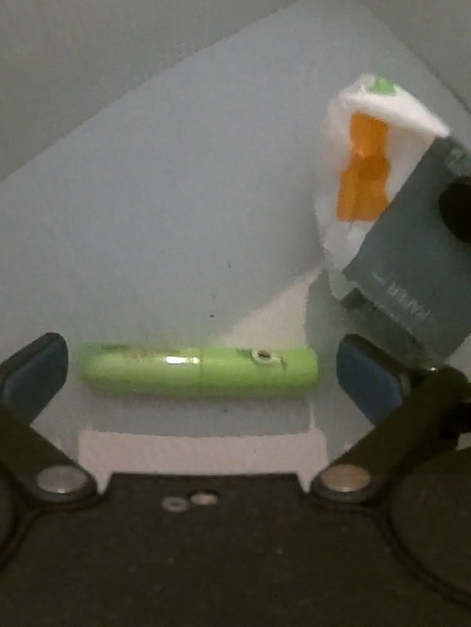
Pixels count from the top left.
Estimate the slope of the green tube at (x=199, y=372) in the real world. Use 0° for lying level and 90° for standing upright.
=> 0 degrees.
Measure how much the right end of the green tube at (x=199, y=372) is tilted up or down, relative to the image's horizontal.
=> 1 degree down.
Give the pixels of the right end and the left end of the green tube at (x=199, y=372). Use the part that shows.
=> (x=317, y=371) and (x=81, y=367)
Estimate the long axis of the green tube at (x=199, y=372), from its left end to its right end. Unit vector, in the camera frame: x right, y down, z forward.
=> x=1.00, y=0.02, z=0.09
